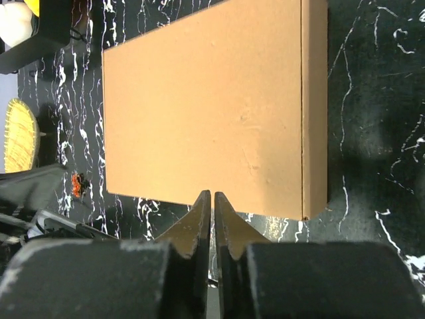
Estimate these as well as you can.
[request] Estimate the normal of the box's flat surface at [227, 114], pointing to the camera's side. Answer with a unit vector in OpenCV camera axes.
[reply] x=-0.58, y=0.06, z=-0.81
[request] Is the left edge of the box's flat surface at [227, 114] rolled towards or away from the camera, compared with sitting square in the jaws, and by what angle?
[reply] Away from the camera by 35°.
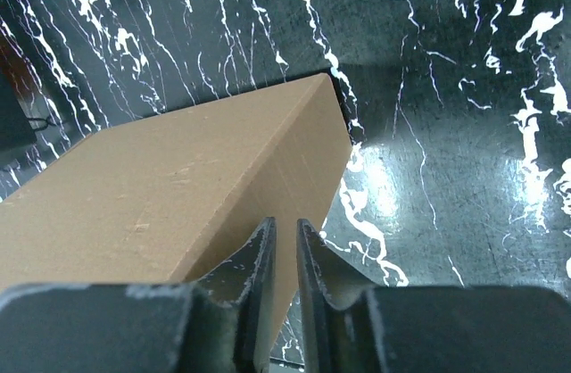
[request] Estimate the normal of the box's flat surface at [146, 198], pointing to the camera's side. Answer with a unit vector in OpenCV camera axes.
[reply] x=-0.33, y=-0.80, z=-0.50
